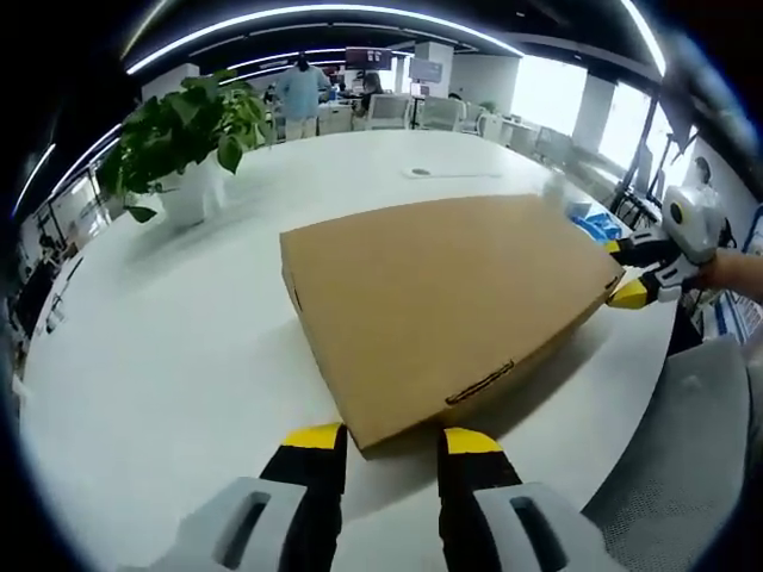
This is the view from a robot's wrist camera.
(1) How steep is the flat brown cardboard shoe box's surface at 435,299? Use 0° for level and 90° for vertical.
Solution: 1 degree.
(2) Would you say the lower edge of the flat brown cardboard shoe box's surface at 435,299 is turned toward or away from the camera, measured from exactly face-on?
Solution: Toward.
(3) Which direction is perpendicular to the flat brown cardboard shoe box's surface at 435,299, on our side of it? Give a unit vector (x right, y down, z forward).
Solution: (0.03, -0.69, -0.72)
